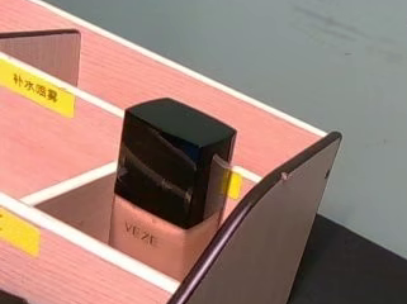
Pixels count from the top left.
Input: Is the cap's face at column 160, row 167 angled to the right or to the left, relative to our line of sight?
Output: To the left
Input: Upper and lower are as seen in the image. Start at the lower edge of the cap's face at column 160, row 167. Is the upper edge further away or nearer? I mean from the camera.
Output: Nearer
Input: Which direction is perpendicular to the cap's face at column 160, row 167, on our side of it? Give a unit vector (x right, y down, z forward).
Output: [-0.56, 0.30, -0.78]
